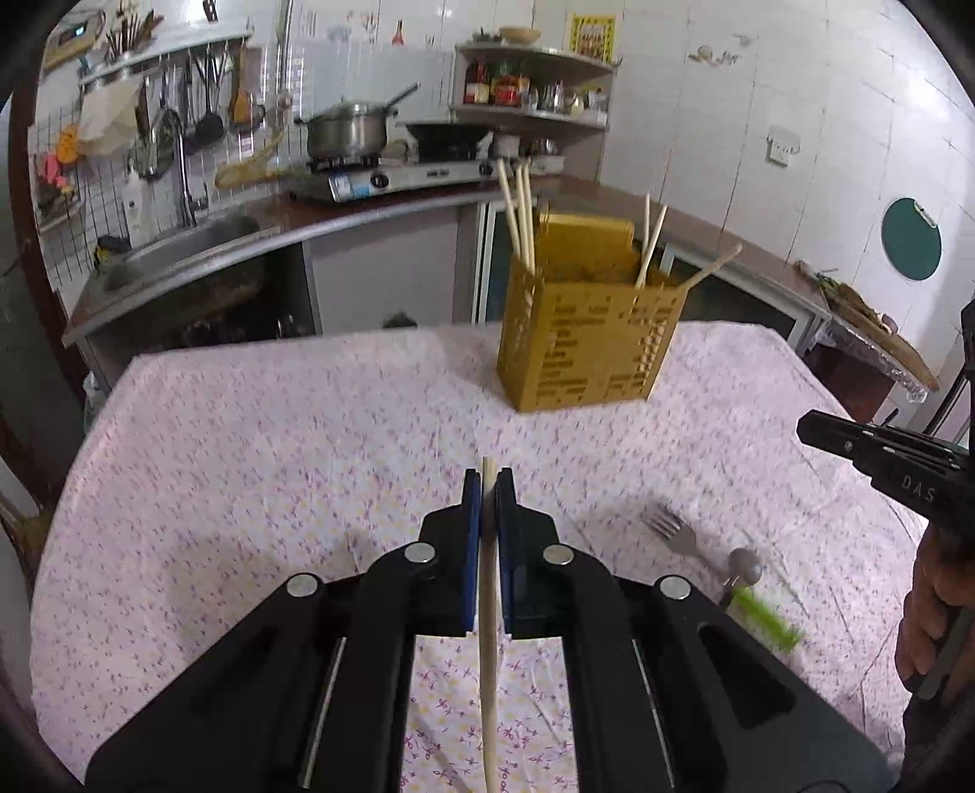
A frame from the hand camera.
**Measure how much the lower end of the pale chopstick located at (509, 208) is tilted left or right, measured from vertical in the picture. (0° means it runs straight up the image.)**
right by 11°

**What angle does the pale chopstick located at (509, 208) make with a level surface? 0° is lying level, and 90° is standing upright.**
68°

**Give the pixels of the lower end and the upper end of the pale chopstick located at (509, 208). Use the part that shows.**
(519, 258) and (499, 159)

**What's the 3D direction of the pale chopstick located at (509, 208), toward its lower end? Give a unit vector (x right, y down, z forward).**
x=0.19, y=0.87, z=0.45

